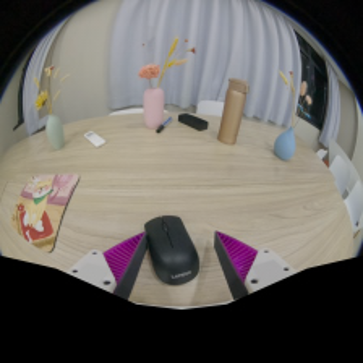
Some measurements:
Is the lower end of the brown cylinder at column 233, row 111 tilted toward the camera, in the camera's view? no
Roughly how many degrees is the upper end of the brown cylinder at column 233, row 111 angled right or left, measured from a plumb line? left by 1°
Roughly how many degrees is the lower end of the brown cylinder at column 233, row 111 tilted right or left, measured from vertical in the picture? left by 12°
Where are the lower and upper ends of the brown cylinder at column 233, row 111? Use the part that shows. column 225, row 143 and column 238, row 79
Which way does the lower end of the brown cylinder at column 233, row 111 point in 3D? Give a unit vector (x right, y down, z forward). x=-0.07, y=0.74, z=0.67
